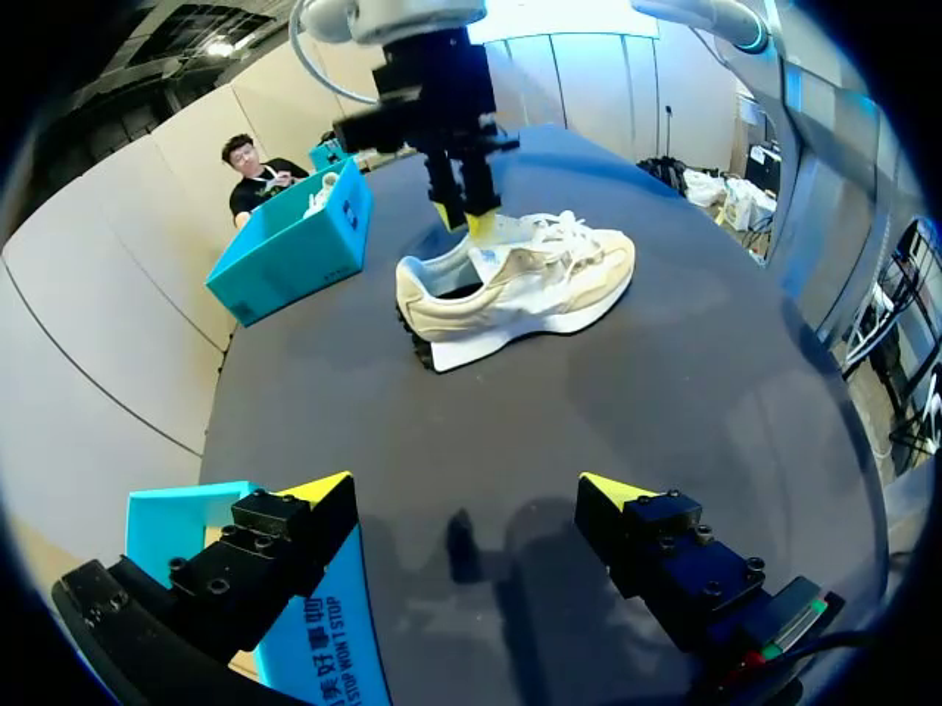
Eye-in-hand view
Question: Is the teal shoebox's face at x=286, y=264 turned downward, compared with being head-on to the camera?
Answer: yes

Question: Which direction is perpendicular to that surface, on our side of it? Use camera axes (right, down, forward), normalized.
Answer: [0.22, 0.77, -0.60]

